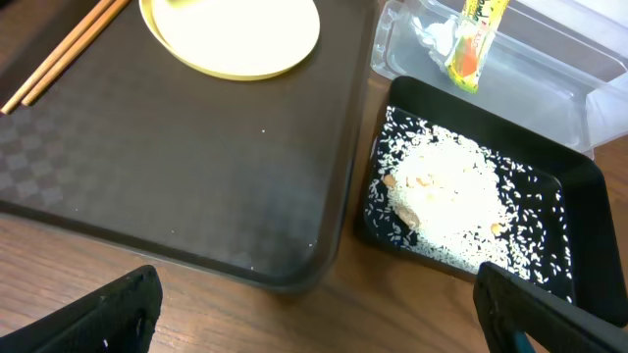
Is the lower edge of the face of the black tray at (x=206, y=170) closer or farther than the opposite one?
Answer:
Closer
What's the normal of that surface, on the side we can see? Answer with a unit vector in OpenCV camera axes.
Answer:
x=0.27, y=-0.39, z=-0.88
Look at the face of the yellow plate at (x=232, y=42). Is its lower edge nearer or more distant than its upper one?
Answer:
Nearer
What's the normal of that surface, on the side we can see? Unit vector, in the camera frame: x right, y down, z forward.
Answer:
x=0.24, y=-0.37, z=-0.90
